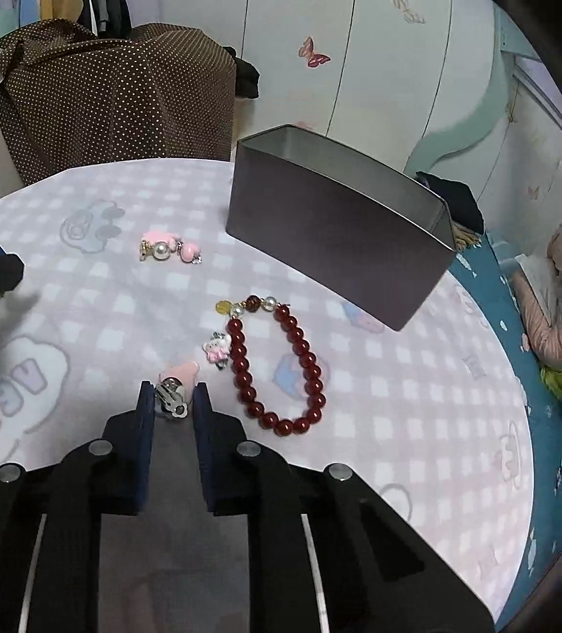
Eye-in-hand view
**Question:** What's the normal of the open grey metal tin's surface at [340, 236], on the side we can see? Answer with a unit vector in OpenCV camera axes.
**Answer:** (-0.43, 0.61, -0.67)

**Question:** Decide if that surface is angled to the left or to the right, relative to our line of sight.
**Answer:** To the left

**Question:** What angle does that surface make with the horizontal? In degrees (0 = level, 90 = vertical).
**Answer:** 89°

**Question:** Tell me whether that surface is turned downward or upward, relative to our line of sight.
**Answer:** Downward

